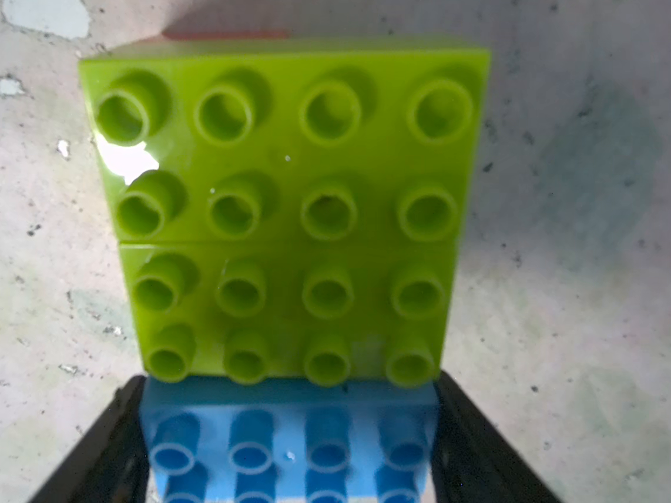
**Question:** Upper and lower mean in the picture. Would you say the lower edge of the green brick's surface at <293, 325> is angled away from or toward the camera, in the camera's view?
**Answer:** away from the camera

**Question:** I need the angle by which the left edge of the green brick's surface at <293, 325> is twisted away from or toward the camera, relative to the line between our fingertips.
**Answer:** 1° away from the camera

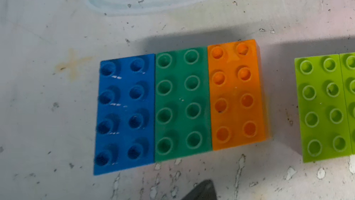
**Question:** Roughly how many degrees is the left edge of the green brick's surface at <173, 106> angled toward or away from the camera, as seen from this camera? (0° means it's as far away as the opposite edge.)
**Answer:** 26° away from the camera

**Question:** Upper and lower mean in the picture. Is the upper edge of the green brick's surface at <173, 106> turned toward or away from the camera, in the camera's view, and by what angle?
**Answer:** 7° away from the camera

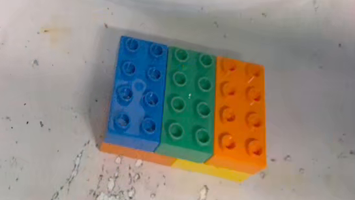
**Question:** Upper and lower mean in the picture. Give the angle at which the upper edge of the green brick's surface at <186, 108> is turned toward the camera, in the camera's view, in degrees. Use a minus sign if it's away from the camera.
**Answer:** -23

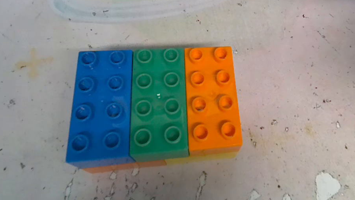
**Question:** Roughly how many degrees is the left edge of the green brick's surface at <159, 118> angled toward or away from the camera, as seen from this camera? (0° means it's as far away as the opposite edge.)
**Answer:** 9° away from the camera

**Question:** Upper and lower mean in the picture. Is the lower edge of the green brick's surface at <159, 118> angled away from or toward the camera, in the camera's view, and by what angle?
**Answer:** 18° toward the camera

